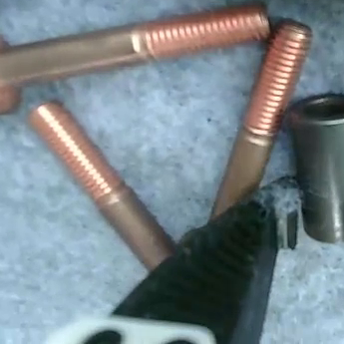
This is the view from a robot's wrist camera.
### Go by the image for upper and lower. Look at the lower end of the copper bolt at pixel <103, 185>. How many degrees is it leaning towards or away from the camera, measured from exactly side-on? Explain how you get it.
Ends: lower <163, 260>; upper <40, 105>
Axis, upper to lower (right, down, forward): (0.57, 0.80, 0.18)
Result: 8 deg away from the camera

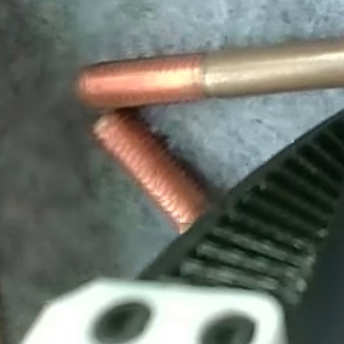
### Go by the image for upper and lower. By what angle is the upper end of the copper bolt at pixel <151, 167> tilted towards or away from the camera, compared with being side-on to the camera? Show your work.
Ends: upper <104, 114>; lower <197, 218>
Axis, lower to upper (right, down, forward): (-0.66, -0.75, 0.03)
Result: 3 deg away from the camera

